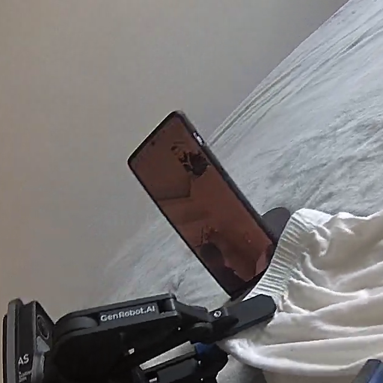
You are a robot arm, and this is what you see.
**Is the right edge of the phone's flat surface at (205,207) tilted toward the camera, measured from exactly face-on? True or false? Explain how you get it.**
Normal (right, down, forward): x=-0.45, y=0.26, z=-0.86
Result: True.

